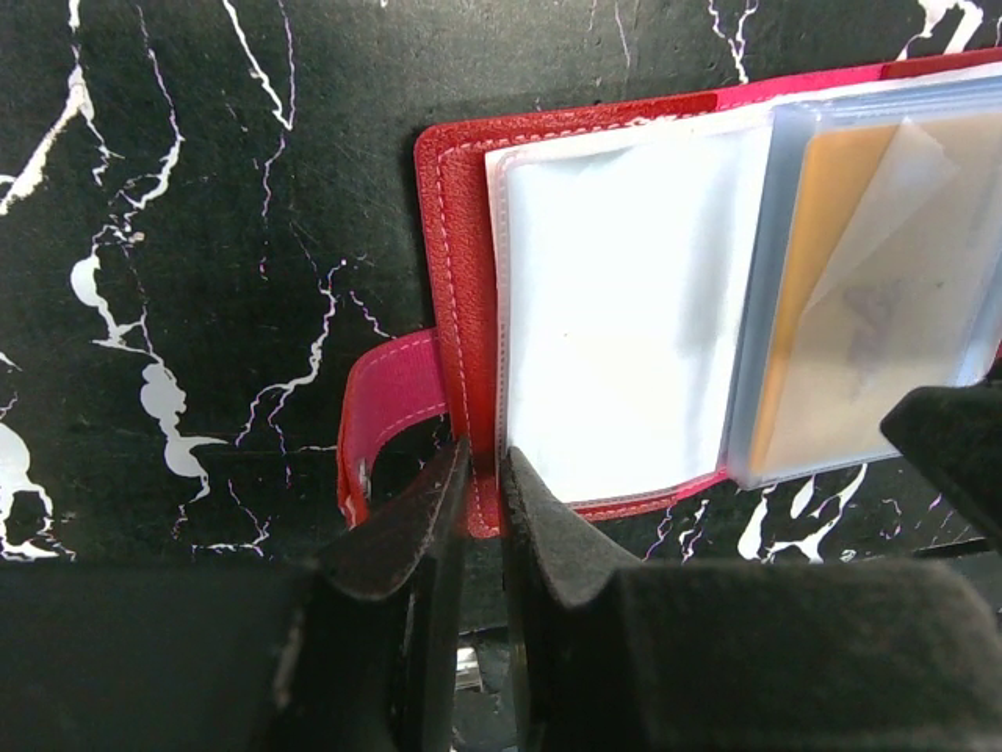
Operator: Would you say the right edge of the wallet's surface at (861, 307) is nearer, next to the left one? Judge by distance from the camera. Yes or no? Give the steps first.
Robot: Normal (right, down, forward): [0.17, 0.51, -0.84]
Result: No
